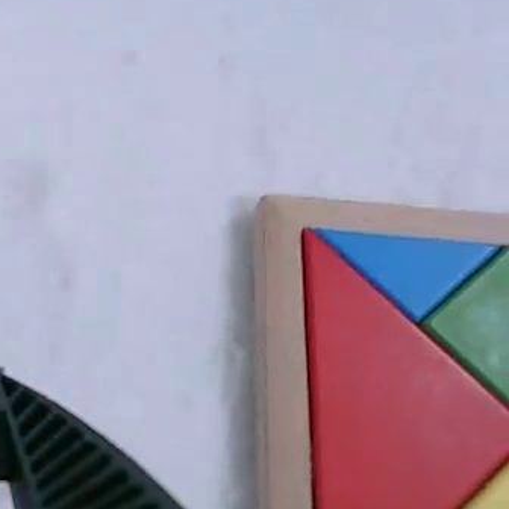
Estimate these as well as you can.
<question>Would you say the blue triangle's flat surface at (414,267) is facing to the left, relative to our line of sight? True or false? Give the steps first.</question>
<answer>Normal (right, down, forward): x=0.27, y=-0.44, z=-0.86
Result: false</answer>
